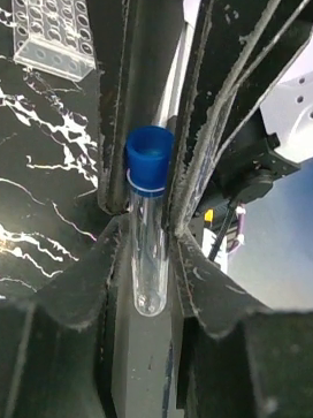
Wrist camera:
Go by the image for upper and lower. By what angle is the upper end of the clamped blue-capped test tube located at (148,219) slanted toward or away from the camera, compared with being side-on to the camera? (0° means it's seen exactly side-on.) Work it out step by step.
Ends: upper (148,126); lower (149,316)
Axis, lower to upper (right, down, forward): [0.00, -0.70, -0.71]
Result: 49° toward
